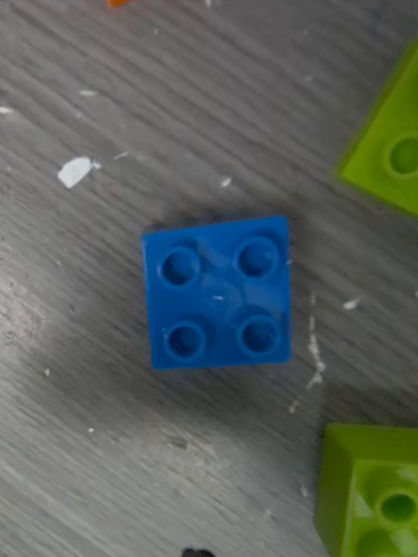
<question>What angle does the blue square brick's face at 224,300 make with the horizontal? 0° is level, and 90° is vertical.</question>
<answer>2°</answer>
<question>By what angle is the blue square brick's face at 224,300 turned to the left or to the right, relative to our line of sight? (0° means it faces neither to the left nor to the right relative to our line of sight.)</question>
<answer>right by 8°</answer>
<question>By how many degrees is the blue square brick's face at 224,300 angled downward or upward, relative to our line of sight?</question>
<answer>down by 11°</answer>
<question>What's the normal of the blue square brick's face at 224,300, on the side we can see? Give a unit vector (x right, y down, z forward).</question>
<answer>x=0.10, y=0.14, z=-0.98</answer>
